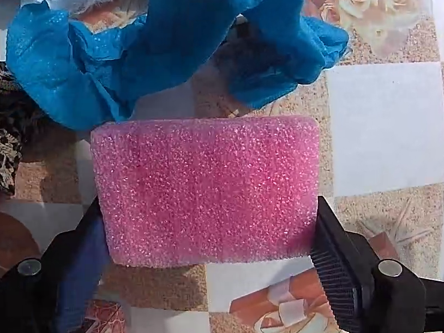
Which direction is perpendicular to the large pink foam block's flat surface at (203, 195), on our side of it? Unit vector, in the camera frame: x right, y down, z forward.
(0.02, 0.25, -0.97)
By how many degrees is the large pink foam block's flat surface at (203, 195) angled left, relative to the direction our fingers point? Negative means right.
1
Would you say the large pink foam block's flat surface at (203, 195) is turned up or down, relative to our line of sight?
down
